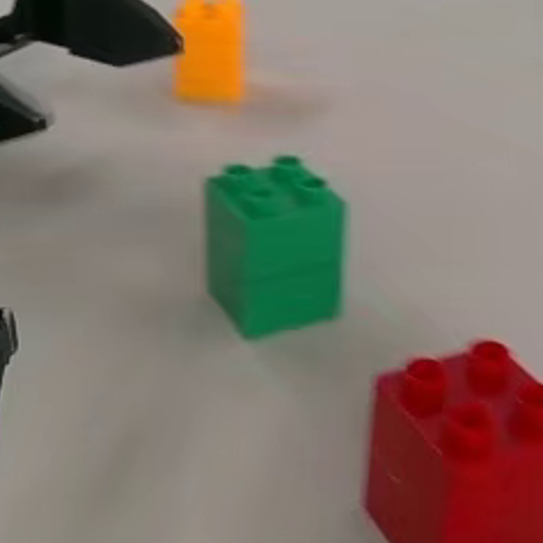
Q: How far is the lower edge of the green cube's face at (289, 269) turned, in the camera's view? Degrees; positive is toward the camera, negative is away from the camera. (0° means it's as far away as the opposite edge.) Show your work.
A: Normal (right, down, forward): x=0.39, y=0.44, z=-0.81
Result: -29
